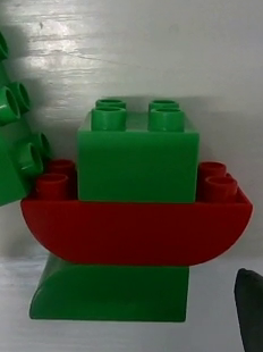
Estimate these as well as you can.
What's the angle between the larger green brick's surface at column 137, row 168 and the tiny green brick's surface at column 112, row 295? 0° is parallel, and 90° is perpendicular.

1°.

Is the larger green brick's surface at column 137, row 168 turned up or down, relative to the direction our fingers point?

Up.

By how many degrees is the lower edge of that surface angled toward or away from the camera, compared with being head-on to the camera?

Away by 14°.

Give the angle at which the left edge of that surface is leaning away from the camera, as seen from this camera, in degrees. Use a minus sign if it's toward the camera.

0

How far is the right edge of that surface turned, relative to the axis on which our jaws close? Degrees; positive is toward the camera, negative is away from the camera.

0

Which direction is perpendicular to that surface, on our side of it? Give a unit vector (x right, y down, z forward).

x=-0.01, y=0.26, z=-0.96

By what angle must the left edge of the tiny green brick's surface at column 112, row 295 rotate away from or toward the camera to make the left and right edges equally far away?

Turn it toward the camera by 3°.

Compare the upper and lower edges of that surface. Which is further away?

Lower.

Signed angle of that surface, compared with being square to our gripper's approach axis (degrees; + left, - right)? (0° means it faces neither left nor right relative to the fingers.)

1

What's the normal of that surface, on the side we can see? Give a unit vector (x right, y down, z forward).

x=-0.01, y=0.24, z=-0.97

